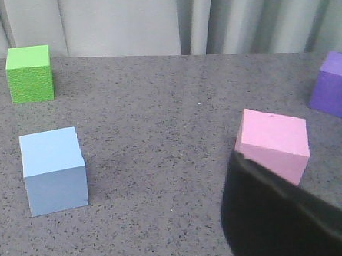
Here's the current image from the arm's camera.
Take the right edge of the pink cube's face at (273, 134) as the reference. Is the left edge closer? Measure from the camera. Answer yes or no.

yes

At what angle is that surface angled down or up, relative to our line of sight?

up by 50°

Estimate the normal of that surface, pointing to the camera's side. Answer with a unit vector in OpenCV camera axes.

x=0.08, y=-0.76, z=-0.65

